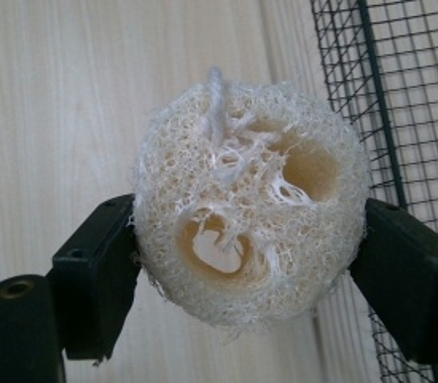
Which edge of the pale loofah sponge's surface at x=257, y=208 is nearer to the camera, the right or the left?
Left
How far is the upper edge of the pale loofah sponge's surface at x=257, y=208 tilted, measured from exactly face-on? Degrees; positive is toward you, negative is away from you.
7
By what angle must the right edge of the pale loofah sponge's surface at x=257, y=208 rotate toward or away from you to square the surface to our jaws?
Turn it 3° toward me
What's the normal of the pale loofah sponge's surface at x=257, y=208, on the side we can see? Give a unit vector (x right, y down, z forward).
x=0.09, y=0.08, z=-0.99
